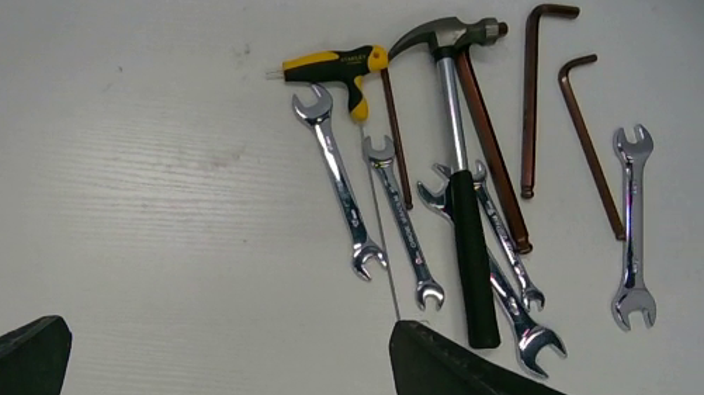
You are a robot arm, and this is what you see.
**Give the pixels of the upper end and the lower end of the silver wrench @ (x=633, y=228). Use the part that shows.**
(x=634, y=125) and (x=632, y=330)

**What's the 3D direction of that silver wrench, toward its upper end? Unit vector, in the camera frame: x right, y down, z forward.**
x=0.06, y=-0.96, z=0.26

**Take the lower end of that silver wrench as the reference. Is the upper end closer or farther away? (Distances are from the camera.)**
farther away

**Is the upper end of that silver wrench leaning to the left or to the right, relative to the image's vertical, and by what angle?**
0 degrees

